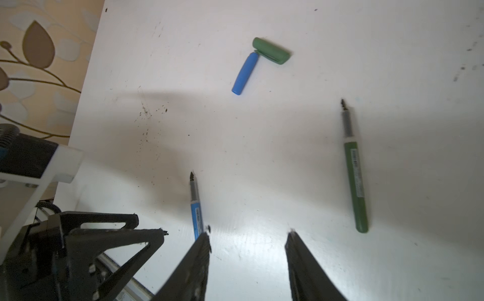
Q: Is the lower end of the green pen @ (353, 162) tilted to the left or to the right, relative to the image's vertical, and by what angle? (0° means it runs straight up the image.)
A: 8 degrees right.
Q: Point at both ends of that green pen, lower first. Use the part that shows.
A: (362, 233) and (344, 98)
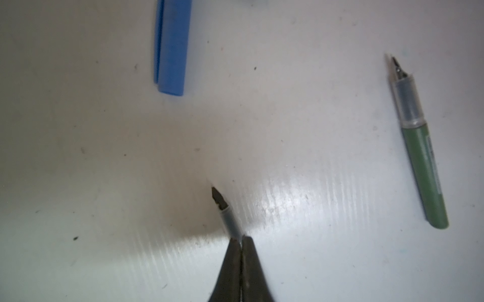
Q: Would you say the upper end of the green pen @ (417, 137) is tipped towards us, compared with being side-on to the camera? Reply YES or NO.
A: YES
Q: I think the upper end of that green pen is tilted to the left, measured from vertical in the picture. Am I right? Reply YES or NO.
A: YES
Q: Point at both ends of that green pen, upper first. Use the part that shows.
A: (397, 54) and (439, 228)
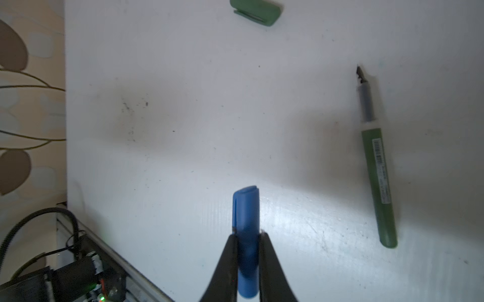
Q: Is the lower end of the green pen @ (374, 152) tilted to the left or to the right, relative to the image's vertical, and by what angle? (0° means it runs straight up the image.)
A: 9 degrees right.
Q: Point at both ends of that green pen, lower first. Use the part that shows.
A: (389, 248) and (360, 65)
